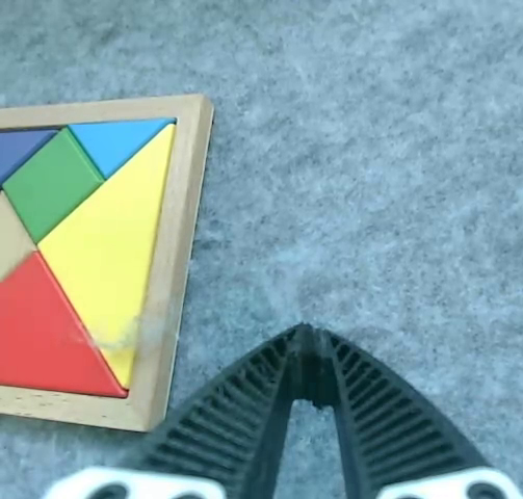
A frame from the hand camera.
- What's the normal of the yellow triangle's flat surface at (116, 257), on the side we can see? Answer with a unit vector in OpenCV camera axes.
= (-0.36, -0.27, -0.89)
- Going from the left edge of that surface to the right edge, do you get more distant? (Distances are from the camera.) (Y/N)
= N
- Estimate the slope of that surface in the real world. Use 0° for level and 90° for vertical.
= 1 degree.
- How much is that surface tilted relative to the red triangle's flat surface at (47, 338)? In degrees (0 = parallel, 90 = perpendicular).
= 1 degree.
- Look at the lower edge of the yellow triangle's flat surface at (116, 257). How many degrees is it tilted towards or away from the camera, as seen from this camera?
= 18 degrees towards.
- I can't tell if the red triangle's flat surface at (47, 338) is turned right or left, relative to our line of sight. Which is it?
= Left.
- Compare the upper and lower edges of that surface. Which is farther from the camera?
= Upper.
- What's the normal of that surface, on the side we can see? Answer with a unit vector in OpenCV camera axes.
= (-0.38, -0.25, -0.89)
